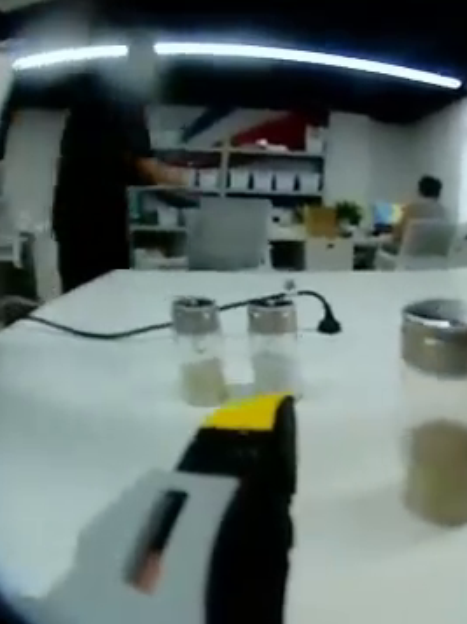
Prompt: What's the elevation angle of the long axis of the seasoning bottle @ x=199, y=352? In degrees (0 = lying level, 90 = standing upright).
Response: 87 degrees

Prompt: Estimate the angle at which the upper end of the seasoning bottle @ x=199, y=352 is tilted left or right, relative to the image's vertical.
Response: 5 degrees left

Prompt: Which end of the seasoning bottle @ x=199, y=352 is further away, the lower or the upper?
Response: The lower end

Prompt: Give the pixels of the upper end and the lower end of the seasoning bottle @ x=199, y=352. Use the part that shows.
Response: x=196, y=297 and x=206, y=406

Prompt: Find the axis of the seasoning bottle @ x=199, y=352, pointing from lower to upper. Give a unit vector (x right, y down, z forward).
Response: (0.00, -0.97, -0.25)

